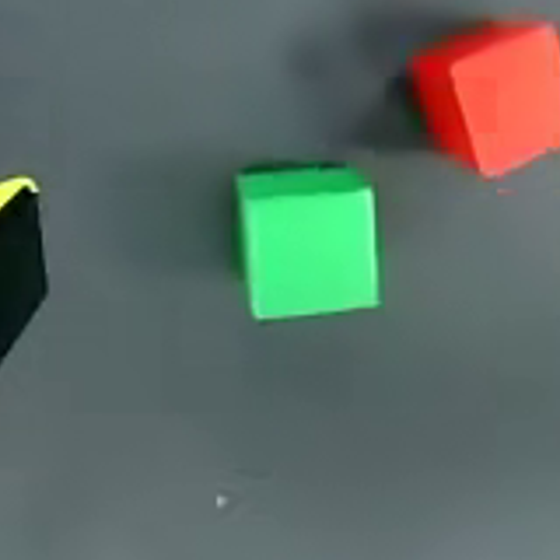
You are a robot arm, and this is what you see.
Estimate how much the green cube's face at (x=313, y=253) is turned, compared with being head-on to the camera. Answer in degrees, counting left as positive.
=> -10
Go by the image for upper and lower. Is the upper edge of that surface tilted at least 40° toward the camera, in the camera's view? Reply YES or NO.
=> NO
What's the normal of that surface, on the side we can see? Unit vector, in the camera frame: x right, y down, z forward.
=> x=0.13, y=0.31, z=-0.94
